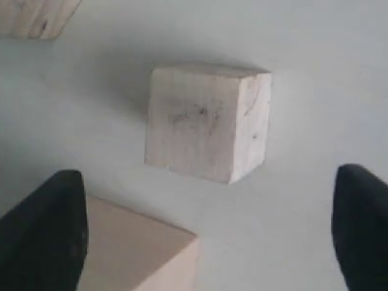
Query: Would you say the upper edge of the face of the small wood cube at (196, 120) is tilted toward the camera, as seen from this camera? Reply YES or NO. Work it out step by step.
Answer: Normal (right, down, forward): (-0.47, 0.17, -0.87)
Result: YES
